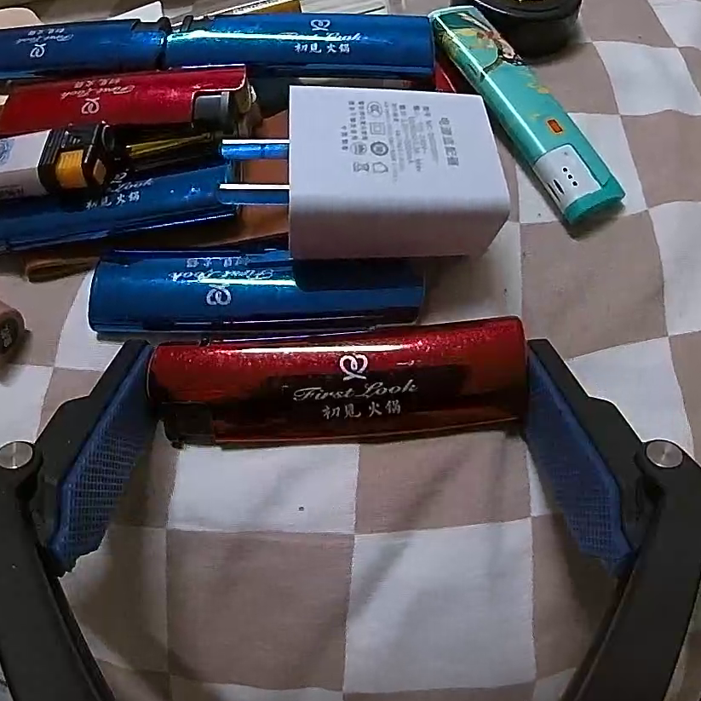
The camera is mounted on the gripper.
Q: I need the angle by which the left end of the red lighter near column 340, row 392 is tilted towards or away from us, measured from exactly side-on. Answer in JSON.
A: {"direction": "away", "degrees": 2}
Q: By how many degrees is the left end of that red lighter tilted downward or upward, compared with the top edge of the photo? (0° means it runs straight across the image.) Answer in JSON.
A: {"direction": "down", "degrees": 5}
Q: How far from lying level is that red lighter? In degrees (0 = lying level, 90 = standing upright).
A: 0 degrees.
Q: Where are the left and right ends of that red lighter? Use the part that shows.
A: column 150, row 401 and column 529, row 366
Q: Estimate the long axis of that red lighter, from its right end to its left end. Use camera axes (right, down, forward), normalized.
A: [-0.99, 0.10, 0.01]
